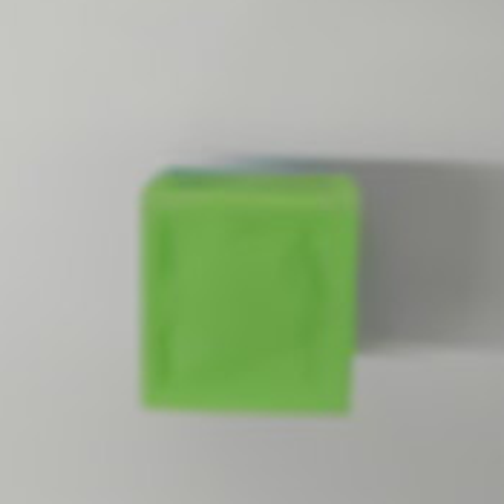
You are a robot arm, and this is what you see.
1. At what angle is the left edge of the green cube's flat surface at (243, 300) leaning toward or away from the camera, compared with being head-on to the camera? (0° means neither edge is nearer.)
3 deg toward
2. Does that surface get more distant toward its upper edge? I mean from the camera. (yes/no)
no
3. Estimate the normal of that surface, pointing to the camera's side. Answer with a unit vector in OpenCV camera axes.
[0.05, 0.13, -0.99]
